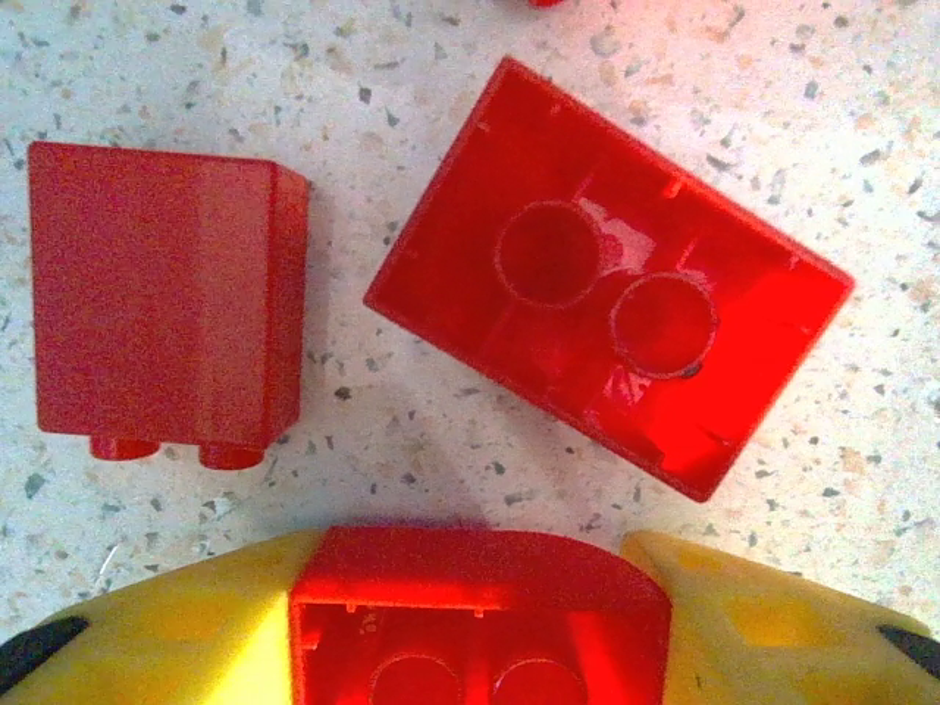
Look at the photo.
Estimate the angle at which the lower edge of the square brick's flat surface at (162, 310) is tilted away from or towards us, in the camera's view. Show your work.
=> Normal (right, down, forward): x=0.00, y=0.15, z=-0.99
Result: 6° away
